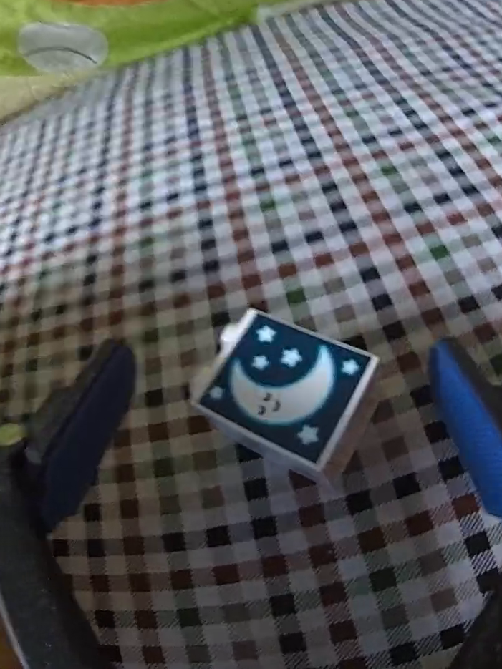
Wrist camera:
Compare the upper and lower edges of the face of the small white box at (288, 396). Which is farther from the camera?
Upper
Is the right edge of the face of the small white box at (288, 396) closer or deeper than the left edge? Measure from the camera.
Closer
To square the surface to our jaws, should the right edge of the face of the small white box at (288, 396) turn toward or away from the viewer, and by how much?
Turn it away from the viewer by 12 degrees
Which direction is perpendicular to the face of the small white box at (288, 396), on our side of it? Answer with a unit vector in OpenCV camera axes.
x=-0.25, y=-0.47, z=-0.85
